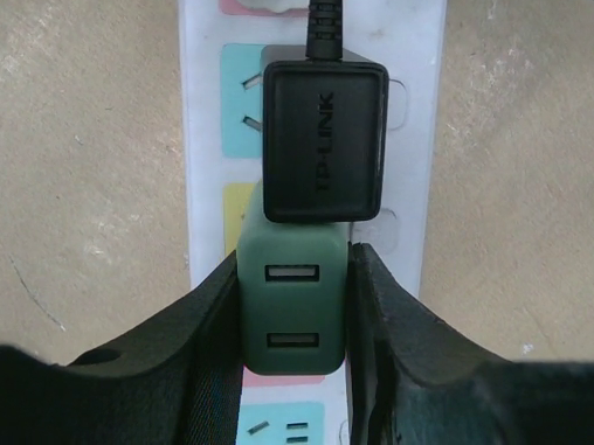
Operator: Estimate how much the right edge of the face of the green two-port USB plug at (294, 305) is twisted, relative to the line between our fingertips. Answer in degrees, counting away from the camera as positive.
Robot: 3
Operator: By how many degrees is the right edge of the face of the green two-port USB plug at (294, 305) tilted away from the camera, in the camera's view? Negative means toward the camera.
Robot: 0
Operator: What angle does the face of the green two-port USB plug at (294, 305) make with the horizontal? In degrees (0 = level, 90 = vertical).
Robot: 4 degrees
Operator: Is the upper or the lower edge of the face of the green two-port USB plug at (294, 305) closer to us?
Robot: the upper edge
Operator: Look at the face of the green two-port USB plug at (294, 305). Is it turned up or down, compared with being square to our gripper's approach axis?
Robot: up
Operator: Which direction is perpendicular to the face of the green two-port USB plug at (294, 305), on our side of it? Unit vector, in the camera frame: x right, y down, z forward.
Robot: x=0.00, y=0.33, z=-0.94
